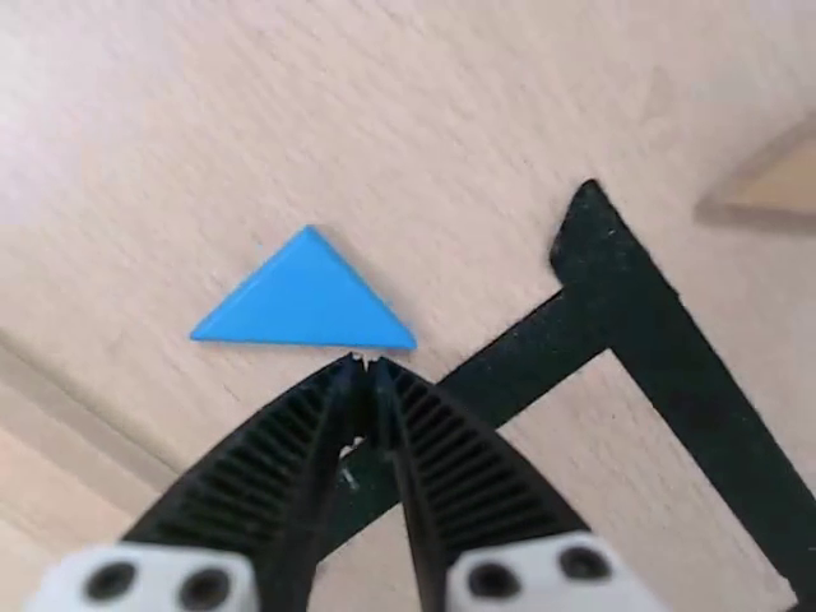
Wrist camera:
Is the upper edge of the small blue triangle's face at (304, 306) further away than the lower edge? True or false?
false

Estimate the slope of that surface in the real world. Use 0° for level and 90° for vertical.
1°

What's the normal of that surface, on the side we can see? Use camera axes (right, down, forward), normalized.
[0.06, 0.27, -0.96]

